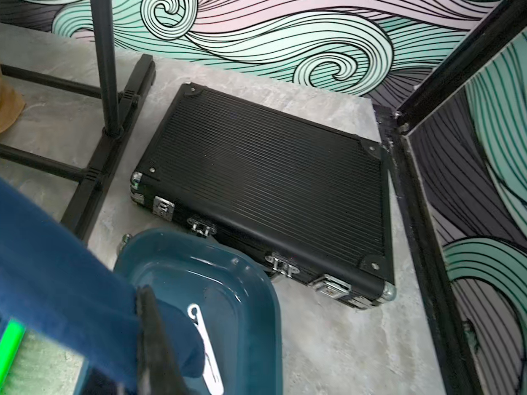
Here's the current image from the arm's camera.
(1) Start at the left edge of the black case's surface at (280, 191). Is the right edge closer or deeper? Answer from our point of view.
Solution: Deeper
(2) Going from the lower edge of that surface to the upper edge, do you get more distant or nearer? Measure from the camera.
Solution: More distant
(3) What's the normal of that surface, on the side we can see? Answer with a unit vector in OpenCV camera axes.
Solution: x=0.34, y=-0.47, z=-0.81
